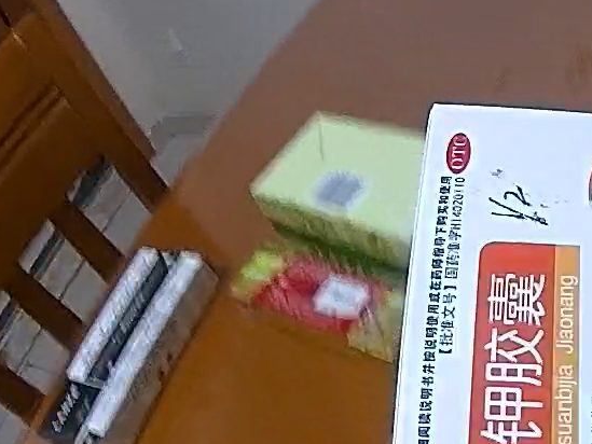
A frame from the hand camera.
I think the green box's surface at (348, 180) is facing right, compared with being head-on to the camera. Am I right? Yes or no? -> no
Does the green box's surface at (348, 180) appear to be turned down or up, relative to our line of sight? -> up
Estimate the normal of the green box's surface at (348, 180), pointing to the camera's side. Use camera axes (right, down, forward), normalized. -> (-0.48, -0.65, -0.60)
